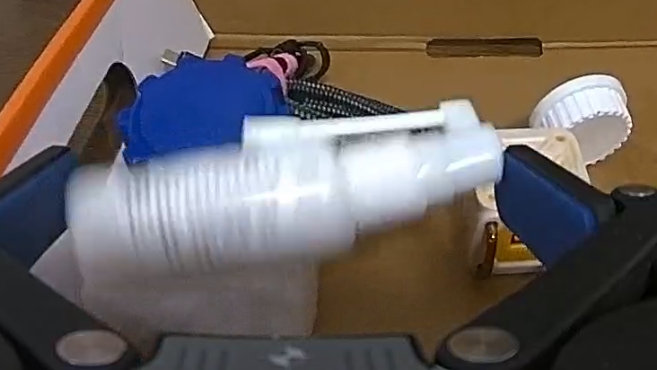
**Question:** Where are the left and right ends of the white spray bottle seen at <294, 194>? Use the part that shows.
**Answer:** <69, 239> and <515, 132>

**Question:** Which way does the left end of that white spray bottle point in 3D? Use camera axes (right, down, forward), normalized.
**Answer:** [-0.93, 0.23, -0.29]

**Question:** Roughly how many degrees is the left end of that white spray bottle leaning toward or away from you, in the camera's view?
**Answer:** Toward by 15 degrees

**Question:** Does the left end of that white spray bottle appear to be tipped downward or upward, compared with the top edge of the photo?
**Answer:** Down

